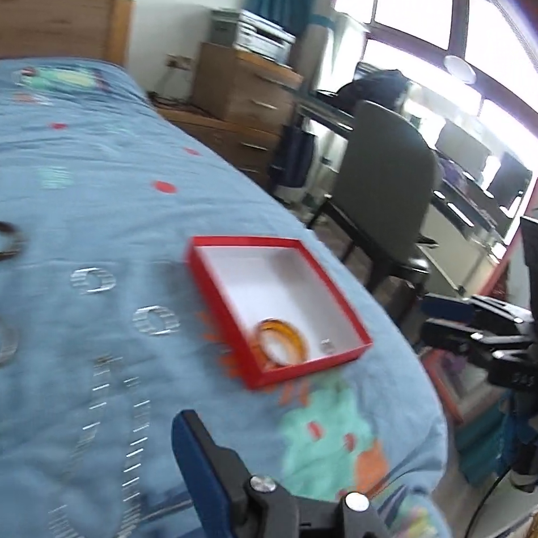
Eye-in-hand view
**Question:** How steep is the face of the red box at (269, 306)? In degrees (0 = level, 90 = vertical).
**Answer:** 1 degree

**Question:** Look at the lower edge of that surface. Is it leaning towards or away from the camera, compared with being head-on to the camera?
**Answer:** Towards the camera

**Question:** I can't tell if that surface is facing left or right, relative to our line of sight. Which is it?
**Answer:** Right

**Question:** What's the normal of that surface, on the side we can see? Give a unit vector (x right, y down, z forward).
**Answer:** [0.43, -0.75, -0.51]

